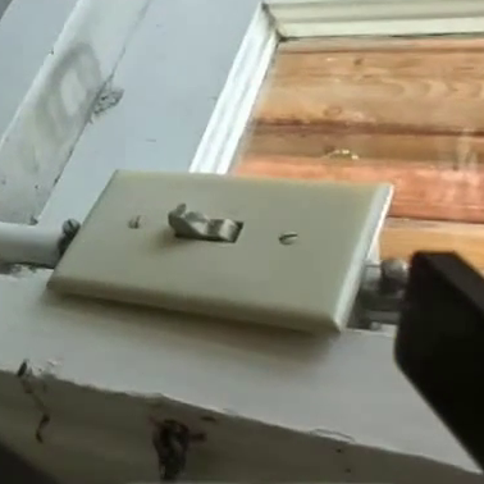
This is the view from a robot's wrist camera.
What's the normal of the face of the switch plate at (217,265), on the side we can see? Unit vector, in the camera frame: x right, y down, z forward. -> [-0.23, -0.65, -0.72]
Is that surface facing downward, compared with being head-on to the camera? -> No.
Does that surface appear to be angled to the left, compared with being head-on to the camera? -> Yes.
